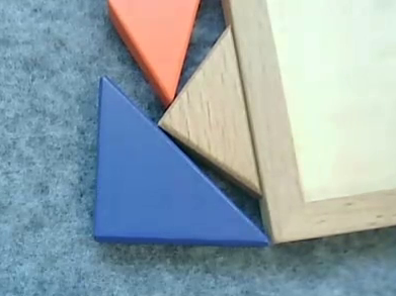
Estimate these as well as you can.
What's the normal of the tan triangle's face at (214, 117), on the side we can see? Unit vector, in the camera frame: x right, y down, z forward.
x=0.14, y=-0.25, z=-0.96

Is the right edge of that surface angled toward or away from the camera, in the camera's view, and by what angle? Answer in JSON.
{"direction": "away", "degrees": 10}

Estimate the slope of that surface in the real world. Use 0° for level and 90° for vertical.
3 degrees

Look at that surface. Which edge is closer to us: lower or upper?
The lower edge

